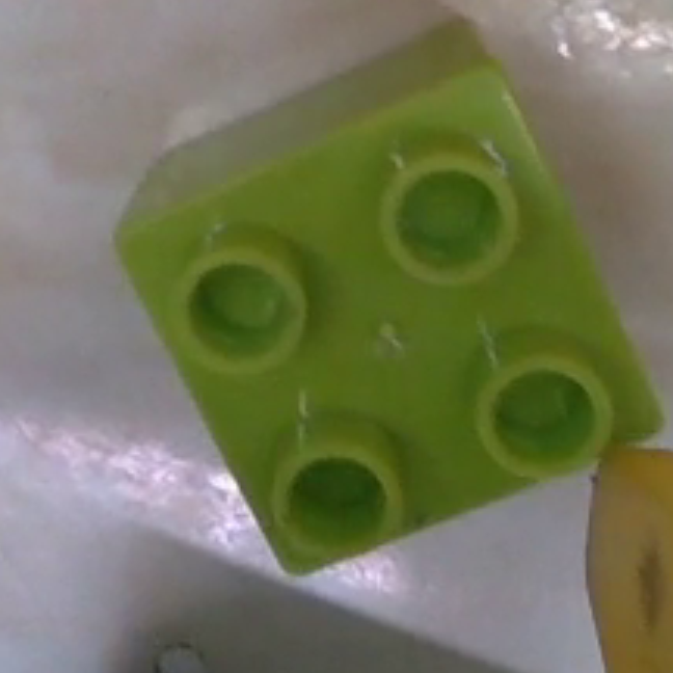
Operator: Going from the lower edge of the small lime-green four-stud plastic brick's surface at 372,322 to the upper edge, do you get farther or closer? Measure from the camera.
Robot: closer
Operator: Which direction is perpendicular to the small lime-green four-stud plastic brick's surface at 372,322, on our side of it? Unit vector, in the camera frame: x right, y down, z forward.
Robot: [-0.01, 0.43, -0.90]
